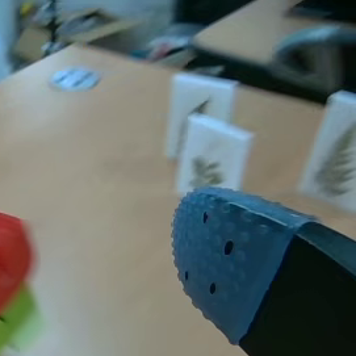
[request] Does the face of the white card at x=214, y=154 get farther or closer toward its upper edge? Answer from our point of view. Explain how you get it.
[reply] Normal (right, down, forward): (-0.45, 0.41, -0.79)
Result: Closer.
